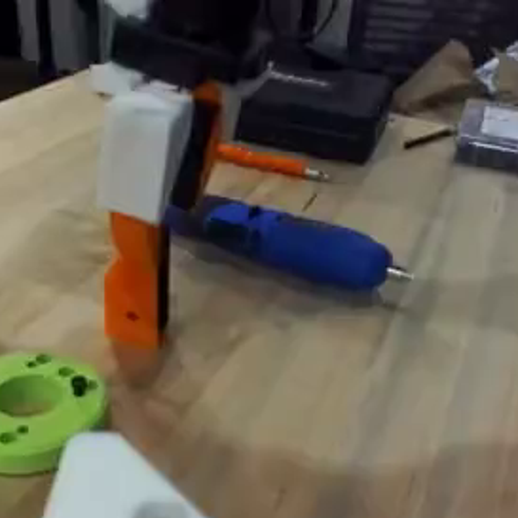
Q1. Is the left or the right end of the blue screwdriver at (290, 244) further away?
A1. The left end

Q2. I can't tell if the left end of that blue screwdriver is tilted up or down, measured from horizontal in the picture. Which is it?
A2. Up

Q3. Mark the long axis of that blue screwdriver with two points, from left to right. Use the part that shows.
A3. (171, 206) and (409, 282)

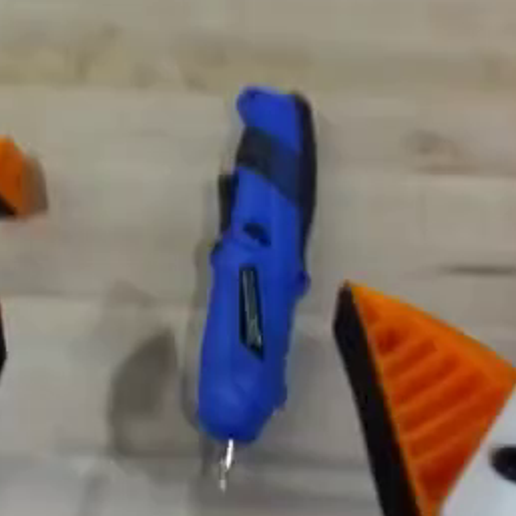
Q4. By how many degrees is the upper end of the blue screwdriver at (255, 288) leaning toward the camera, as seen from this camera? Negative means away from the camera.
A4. -13

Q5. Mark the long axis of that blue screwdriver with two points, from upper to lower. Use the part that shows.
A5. (285, 89) and (226, 487)

